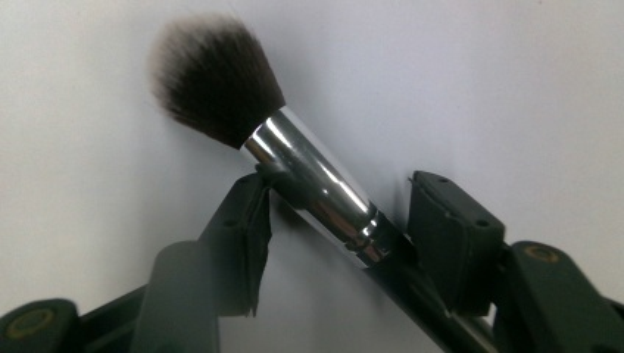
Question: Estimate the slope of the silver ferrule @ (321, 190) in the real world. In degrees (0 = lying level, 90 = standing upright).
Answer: 3 degrees.

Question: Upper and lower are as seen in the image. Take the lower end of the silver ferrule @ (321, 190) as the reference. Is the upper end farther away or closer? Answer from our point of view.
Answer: Closer.

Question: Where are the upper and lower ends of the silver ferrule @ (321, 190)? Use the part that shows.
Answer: (261, 124) and (383, 258)

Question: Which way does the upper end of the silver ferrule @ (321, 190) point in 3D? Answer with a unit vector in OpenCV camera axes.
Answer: [-0.67, -0.74, -0.11]

